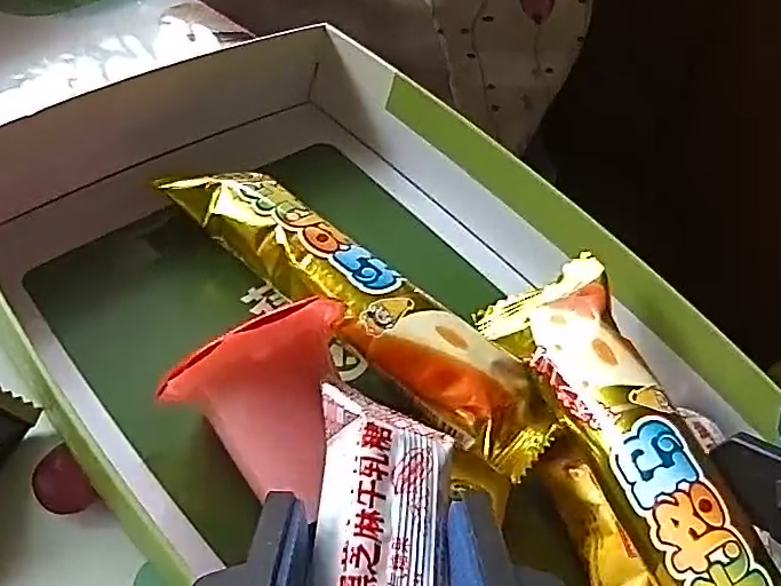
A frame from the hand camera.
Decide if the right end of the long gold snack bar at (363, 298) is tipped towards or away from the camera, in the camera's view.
towards the camera
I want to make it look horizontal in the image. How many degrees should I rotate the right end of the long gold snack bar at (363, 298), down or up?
turn it up by 38 degrees
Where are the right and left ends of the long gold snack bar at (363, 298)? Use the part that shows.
(548, 442) and (176, 156)
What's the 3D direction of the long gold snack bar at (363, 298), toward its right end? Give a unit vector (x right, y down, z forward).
[0.73, 0.55, -0.40]
